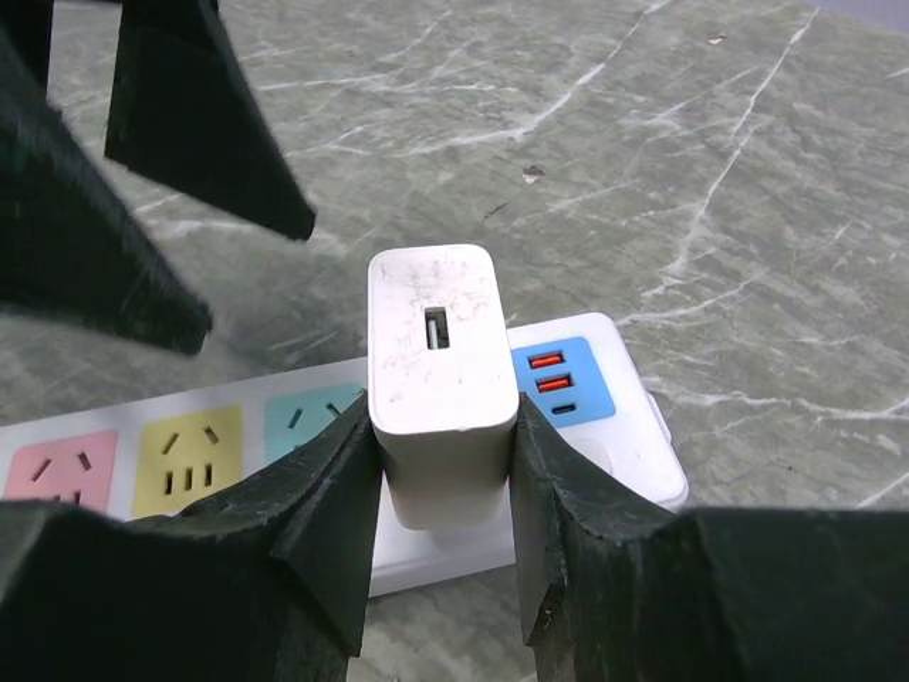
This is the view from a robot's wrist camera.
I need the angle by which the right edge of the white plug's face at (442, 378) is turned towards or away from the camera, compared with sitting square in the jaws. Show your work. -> Normal (right, down, forward): (-0.02, -0.63, -0.78)
Line between the fingertips: (1.00, 0.00, -0.03)
Result: 0°
